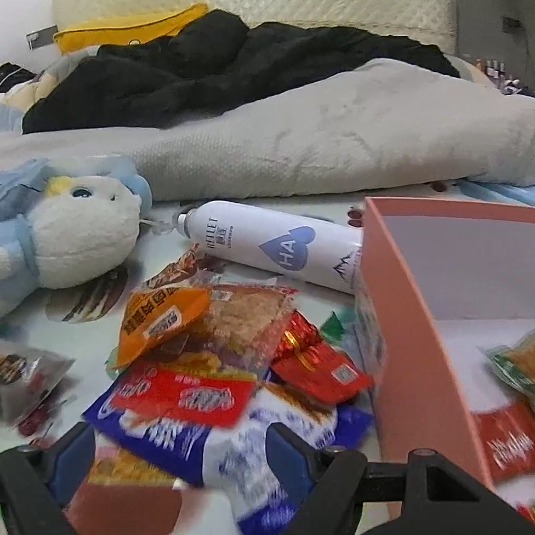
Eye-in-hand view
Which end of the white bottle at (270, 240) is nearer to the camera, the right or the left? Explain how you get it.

Ends: right (360, 266); left (178, 219)
Axis, left to right (right, down, forward): x=0.90, y=0.25, z=-0.37
Result: The right end

